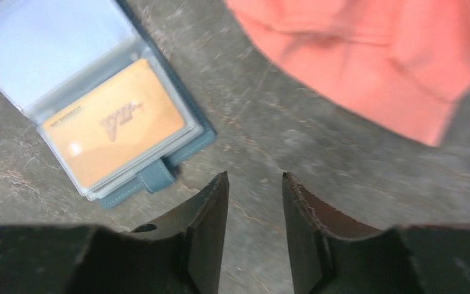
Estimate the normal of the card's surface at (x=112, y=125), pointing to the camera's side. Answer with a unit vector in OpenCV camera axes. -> x=-0.02, y=0.17, z=-0.99
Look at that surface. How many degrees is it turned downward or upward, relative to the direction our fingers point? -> 41° up.
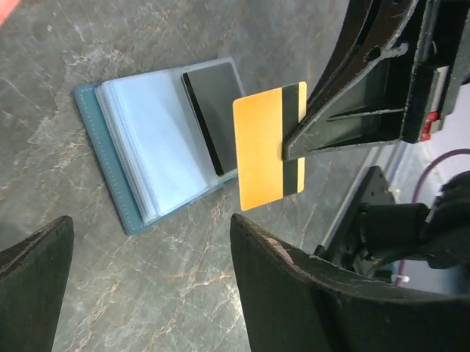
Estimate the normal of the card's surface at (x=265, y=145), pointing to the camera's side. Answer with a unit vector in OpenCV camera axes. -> x=0.44, y=0.39, z=-0.81
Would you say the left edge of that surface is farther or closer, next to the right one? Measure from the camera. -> Closer.
